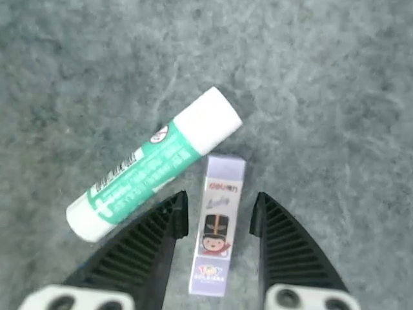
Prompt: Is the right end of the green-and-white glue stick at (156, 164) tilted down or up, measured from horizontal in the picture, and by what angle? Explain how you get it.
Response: Ends: right (229, 103); left (74, 231)
Result: 40° up

